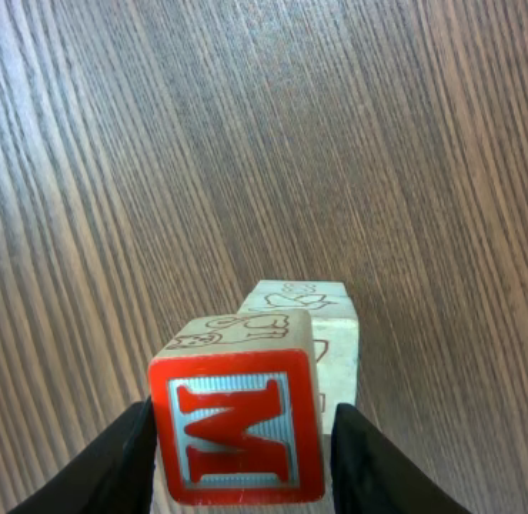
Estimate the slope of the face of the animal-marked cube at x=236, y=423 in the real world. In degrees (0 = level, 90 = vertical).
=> 3°.
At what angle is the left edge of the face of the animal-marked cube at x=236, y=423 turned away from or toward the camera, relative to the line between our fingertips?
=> Away from the camera by 5°.
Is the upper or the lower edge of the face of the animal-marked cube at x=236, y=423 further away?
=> The lower edge.
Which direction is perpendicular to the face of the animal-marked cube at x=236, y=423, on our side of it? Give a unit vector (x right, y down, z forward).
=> (-0.05, 0.15, -0.99)
